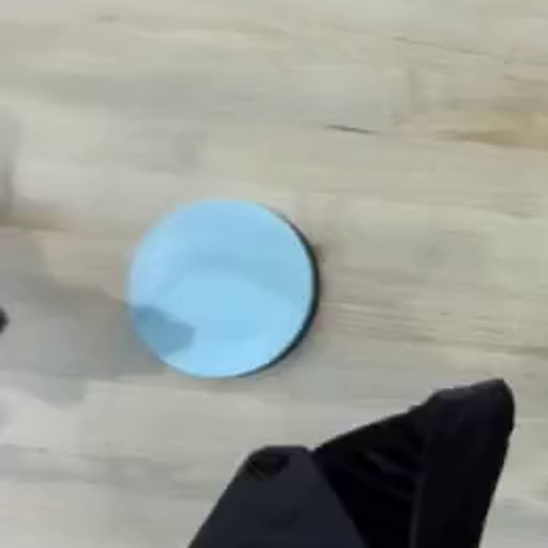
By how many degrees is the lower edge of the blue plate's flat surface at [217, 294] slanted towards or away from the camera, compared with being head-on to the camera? Towards by 10 degrees
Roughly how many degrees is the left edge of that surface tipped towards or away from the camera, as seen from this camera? Away by 30 degrees
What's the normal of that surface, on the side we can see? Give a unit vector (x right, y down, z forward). (-0.45, -0.17, -0.88)
